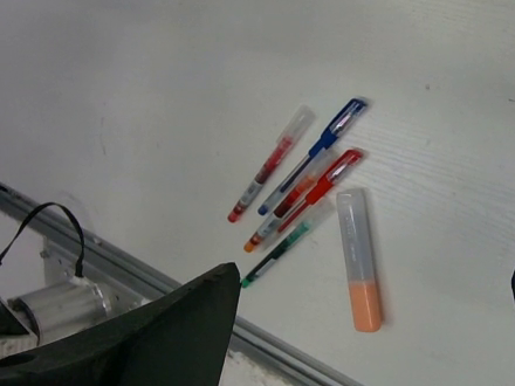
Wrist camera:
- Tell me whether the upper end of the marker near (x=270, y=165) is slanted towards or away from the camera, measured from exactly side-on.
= towards
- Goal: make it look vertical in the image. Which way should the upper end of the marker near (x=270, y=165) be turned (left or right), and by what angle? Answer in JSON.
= {"turn": "left", "degrees": 35}
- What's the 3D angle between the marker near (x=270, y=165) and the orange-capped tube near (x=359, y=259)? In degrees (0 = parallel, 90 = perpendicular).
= 55°
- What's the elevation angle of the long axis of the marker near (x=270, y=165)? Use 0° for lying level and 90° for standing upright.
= 1°
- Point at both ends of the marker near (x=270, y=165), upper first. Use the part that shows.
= (x=310, y=109) and (x=230, y=222)
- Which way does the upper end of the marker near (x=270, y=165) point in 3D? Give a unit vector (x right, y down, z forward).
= x=0.46, y=-0.66, z=-0.59
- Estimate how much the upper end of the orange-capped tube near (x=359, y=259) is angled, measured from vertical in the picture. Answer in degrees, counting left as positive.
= 8
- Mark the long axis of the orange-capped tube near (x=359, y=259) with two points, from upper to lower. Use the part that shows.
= (x=350, y=189) and (x=369, y=332)
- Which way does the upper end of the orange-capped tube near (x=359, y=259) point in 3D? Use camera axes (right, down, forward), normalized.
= x=-0.13, y=-0.99, z=0.05
